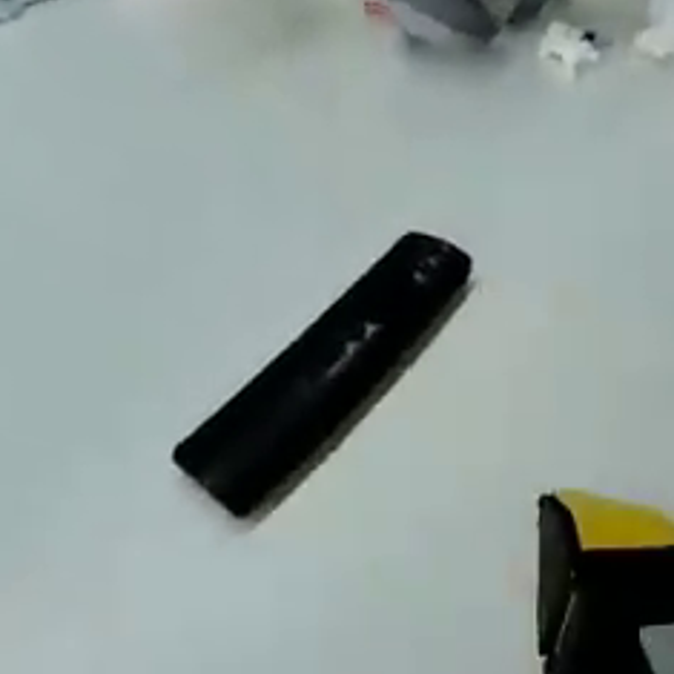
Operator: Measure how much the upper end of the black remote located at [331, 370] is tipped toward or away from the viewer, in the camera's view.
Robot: Away by 27 degrees
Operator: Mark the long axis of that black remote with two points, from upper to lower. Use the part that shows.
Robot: [450, 239] and [204, 492]
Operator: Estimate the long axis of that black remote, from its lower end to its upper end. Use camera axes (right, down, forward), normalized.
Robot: [0.62, -0.64, 0.45]
